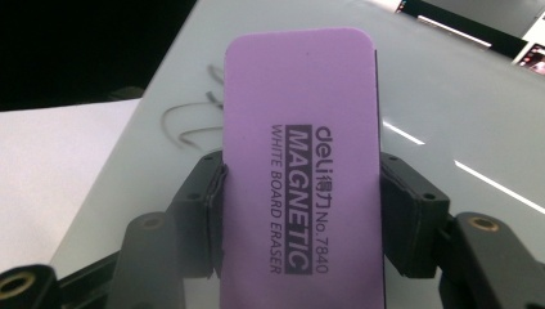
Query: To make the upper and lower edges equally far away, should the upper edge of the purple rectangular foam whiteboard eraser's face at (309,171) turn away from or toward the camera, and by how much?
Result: turn it 2° toward the camera
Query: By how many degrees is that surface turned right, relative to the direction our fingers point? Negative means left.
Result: -10
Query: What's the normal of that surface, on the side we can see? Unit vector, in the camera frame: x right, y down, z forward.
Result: (-0.16, -0.09, -0.98)
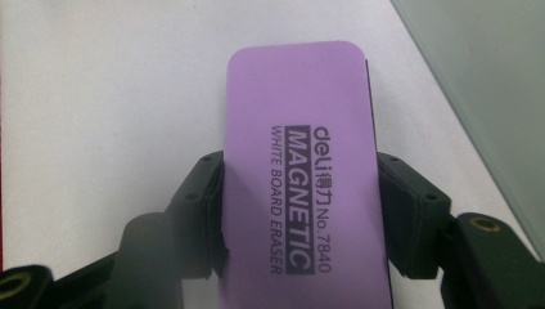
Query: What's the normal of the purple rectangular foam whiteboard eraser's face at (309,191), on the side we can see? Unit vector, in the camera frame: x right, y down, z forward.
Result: (-0.08, -0.26, -0.96)
